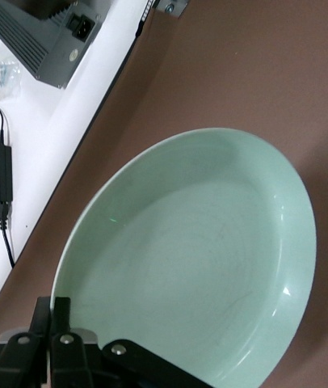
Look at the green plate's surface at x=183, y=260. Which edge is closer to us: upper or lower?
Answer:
The upper edge
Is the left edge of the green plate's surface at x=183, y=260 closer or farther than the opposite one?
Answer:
Closer
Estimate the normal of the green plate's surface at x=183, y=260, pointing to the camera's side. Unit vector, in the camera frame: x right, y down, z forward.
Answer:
(0.54, 0.19, -0.82)
